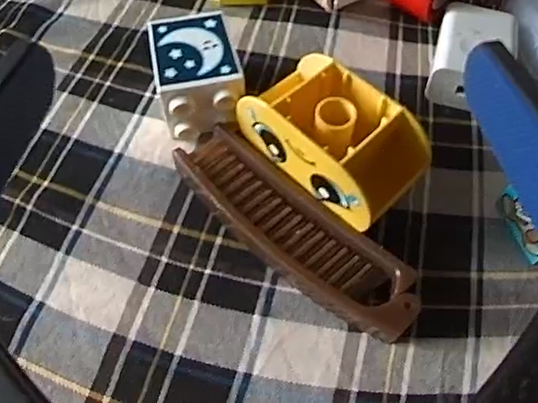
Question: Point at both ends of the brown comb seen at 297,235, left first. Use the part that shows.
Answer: 190,136 and 412,323

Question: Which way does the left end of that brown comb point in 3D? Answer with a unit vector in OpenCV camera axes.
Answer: [-0.70, -0.67, 0.27]

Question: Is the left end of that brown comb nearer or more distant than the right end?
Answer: more distant

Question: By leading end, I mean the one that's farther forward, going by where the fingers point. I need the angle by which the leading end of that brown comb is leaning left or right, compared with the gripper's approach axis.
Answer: left by 44 deg

